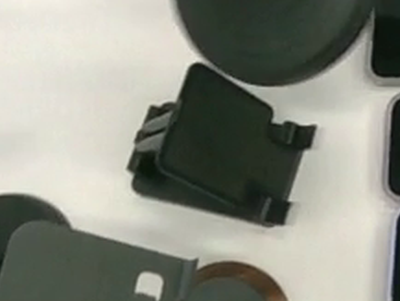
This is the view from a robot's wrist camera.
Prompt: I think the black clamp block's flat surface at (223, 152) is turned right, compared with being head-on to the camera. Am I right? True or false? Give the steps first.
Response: Normal (right, down, forward): [0.62, 0.03, -0.79]
Result: true

